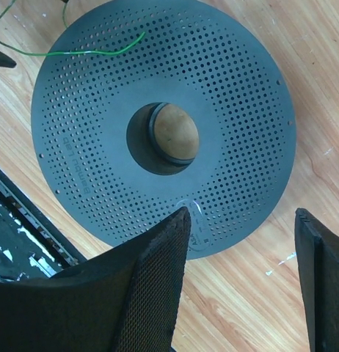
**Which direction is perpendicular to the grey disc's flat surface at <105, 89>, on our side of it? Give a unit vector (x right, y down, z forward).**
x=-0.28, y=0.24, z=-0.93

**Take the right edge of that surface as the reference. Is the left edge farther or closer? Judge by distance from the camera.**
Farther

